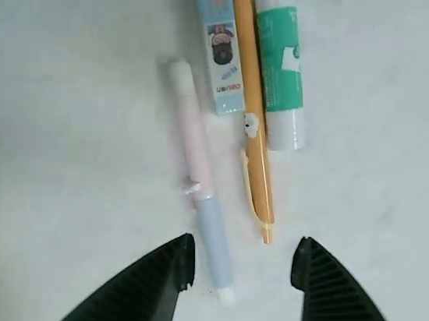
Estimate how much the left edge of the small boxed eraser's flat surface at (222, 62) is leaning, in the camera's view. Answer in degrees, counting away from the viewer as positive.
-7

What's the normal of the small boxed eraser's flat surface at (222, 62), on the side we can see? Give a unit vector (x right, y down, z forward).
(0.09, 0.15, -0.98)

